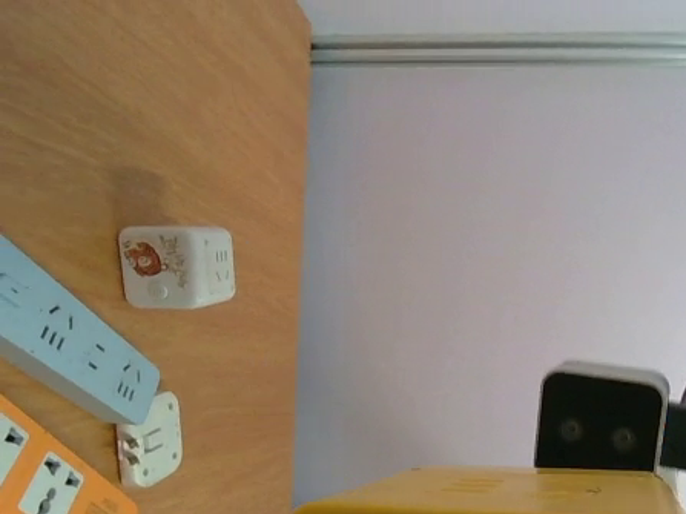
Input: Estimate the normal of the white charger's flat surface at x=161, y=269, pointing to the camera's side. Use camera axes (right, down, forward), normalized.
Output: [-0.29, 0.04, -0.96]
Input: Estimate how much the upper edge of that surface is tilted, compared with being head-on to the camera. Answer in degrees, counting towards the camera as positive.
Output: 5
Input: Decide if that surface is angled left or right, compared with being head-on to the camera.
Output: left
